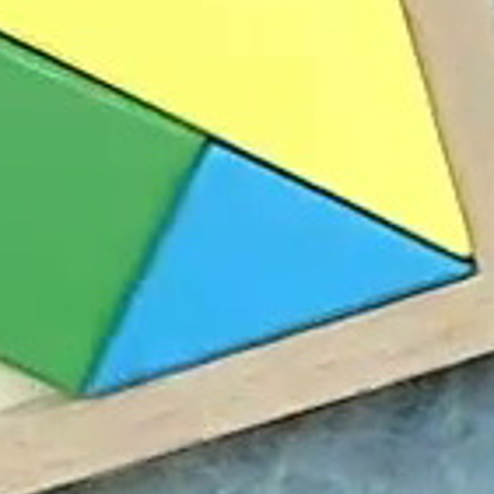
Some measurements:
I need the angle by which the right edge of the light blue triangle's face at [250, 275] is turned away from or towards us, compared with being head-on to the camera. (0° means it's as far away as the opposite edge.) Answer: away by 1°
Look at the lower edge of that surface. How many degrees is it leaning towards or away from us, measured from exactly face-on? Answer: away by 14°
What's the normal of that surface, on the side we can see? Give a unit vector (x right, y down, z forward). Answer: (0.01, 0.23, -0.97)
